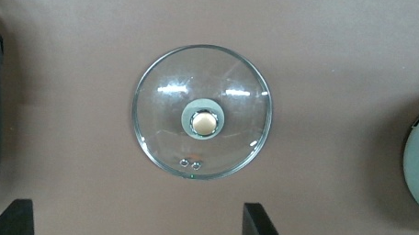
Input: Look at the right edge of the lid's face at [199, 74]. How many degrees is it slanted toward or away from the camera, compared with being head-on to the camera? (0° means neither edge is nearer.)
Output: 4 deg away
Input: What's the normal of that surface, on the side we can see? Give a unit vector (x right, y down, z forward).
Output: (0.10, 0.24, -0.96)
